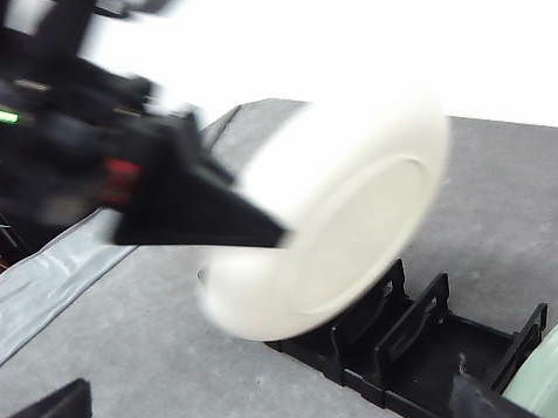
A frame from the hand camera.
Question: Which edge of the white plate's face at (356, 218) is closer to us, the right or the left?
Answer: The left edge

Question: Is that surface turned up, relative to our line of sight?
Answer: No

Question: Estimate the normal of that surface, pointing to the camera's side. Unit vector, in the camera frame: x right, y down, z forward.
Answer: [0.64, 0.50, -0.58]

